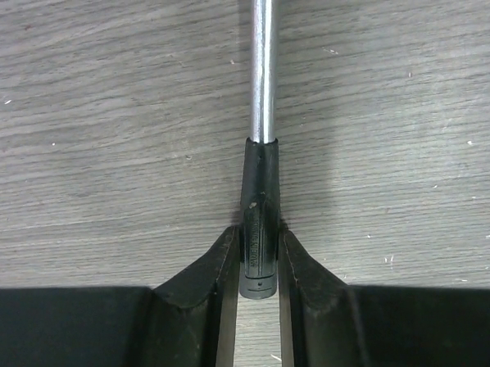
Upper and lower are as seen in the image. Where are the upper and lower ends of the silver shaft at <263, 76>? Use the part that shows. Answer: <265, 0> and <262, 142>
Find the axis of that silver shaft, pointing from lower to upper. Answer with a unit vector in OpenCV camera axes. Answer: x=0.00, y=-0.92, z=-0.39
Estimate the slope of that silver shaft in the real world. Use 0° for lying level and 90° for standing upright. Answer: 4 degrees.
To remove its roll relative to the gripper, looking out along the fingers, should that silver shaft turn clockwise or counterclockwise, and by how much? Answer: 0 degrees.
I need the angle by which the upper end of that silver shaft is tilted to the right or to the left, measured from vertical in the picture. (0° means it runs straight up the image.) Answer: Right by 1 degree.
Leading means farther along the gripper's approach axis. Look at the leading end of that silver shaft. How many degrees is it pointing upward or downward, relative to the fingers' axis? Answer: Up by 65 degrees.
